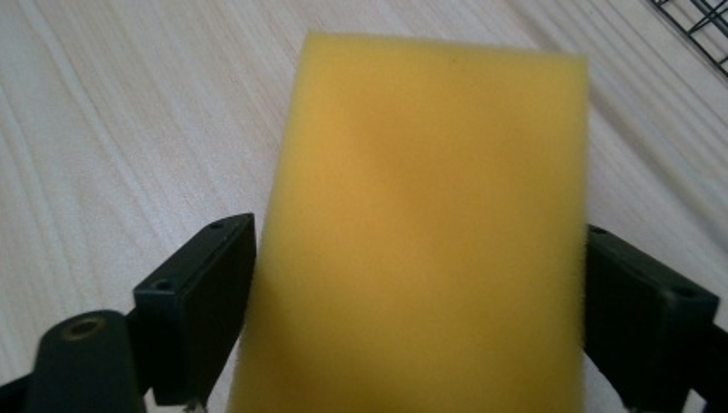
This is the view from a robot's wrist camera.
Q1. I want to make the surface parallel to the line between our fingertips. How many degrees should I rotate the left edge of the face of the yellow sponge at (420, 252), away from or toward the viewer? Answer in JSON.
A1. {"turn": "toward", "degrees": 3}

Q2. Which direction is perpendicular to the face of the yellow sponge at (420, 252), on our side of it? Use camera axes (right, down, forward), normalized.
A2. (-0.05, -0.21, -0.98)

